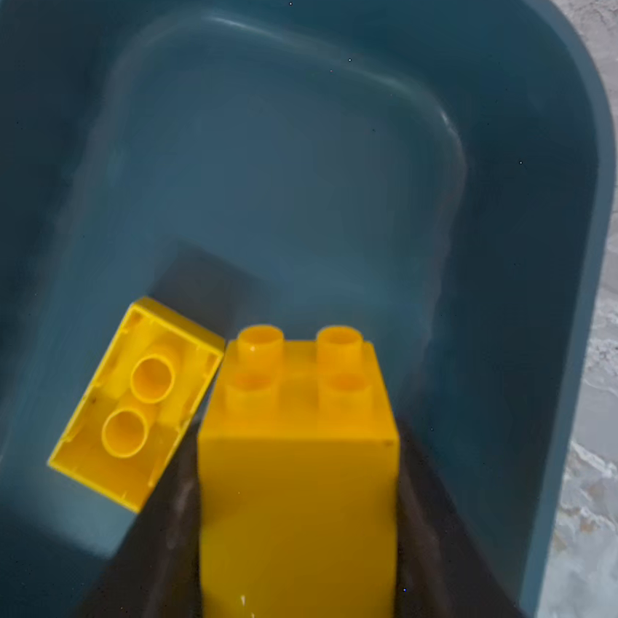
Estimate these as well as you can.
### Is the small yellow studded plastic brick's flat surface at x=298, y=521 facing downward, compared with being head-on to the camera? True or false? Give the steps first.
Normal (right, down, forward): x=-0.03, y=0.32, z=-0.95
Result: True

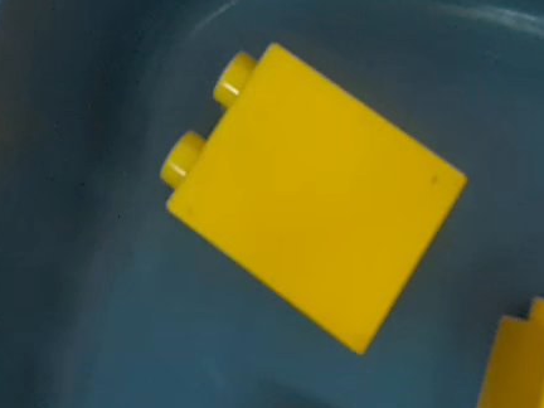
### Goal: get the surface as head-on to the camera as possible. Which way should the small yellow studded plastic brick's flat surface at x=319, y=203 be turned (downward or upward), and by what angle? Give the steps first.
Normal (right, down, forward): x=0.00, y=-0.04, z=-1.00
Result: Turn it down by 3°

